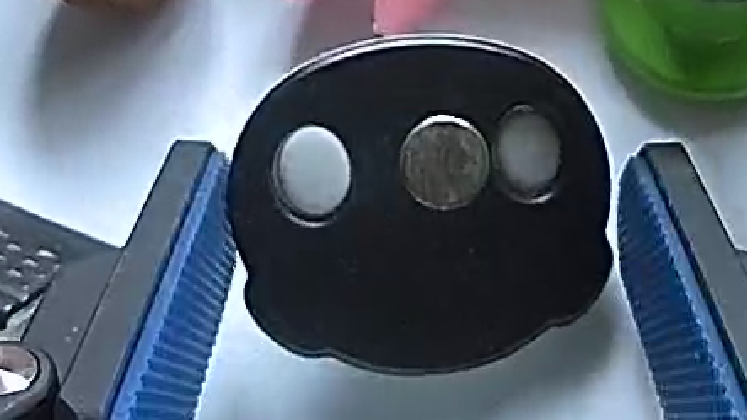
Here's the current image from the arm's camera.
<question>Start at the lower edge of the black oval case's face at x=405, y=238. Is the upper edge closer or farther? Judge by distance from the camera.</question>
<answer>closer</answer>
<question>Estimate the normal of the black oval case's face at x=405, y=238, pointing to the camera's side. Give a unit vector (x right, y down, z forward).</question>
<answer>(-0.02, 0.23, -0.97)</answer>
